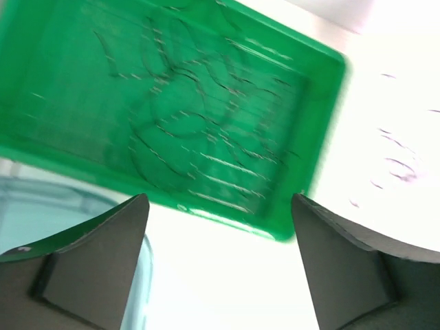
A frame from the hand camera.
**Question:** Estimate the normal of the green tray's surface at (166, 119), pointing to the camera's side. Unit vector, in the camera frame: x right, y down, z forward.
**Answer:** [0.21, -0.02, -0.98]

